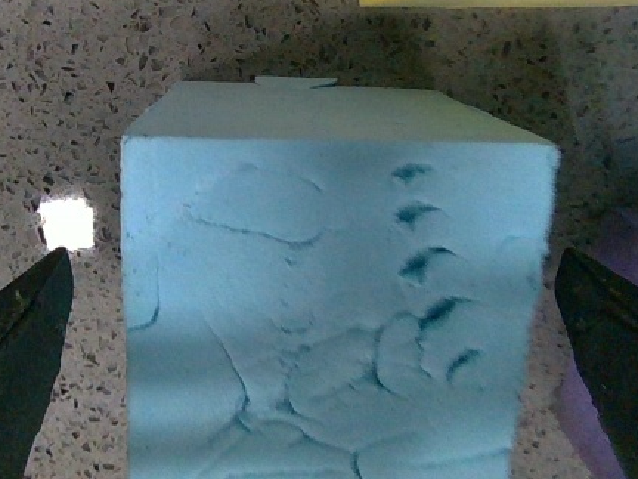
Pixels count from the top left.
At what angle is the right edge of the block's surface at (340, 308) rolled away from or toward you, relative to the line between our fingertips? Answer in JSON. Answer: {"direction": "toward", "degrees": 2}
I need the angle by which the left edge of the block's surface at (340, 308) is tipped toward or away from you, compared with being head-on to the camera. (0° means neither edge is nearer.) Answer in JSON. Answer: {"direction": "toward", "degrees": 7}
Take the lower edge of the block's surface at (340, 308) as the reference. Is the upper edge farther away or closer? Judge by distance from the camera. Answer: Closer
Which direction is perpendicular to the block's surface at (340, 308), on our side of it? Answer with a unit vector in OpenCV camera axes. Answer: x=0.08, y=0.35, z=-0.93
